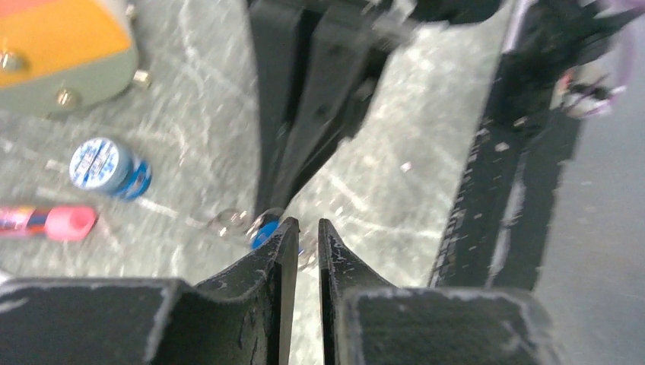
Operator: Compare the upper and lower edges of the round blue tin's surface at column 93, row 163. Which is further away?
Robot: the upper edge
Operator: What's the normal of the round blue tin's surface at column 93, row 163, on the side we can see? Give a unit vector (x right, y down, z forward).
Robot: [-0.04, -0.26, -0.96]
